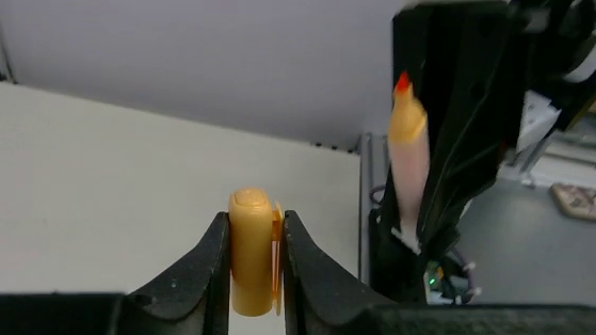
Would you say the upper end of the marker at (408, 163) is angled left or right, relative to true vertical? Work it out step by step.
Ends: upper (407, 72); lower (408, 253)
Axis, lower to upper (right, down, forward): (-0.14, -0.83, -0.55)
Up: (0.17, -0.75, -0.64)
Result: left
